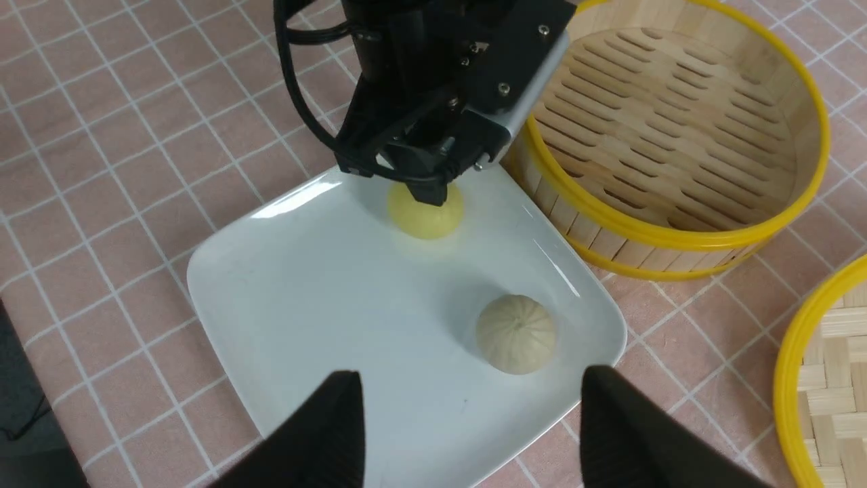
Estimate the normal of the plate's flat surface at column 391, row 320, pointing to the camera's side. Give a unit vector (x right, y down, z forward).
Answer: x=0.00, y=-0.44, z=-0.90
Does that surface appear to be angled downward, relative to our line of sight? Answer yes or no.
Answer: No.
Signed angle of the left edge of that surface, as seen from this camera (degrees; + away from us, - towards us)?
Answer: 4
